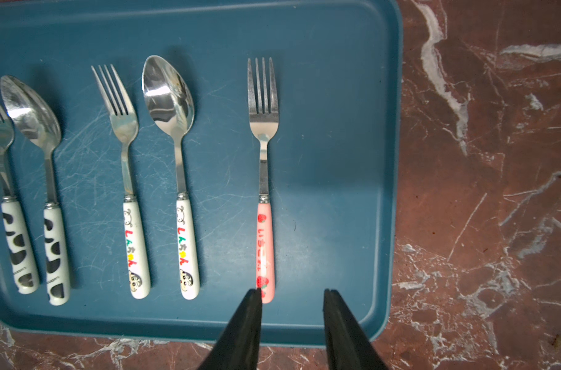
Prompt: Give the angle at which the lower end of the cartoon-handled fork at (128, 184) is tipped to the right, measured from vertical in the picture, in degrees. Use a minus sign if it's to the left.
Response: 6

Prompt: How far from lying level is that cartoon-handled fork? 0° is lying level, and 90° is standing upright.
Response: 5 degrees.

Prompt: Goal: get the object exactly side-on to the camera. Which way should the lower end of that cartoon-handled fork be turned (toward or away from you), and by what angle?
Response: 0 degrees.

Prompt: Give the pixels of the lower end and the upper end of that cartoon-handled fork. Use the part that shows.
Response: (140, 299) and (116, 65)

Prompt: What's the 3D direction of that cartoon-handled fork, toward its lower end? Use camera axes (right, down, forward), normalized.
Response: (0.07, 1.00, 0.06)

